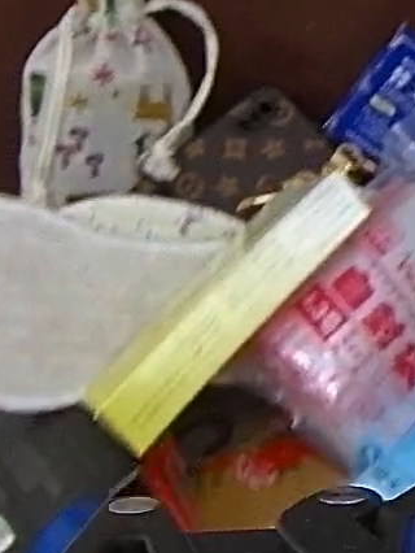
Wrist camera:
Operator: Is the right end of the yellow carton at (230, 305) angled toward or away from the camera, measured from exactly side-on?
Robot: Away.
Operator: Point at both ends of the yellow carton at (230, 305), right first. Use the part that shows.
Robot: (361, 181) and (106, 434)
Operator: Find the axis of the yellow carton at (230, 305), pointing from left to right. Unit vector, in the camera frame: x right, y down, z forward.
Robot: x=0.74, y=-0.64, z=0.21
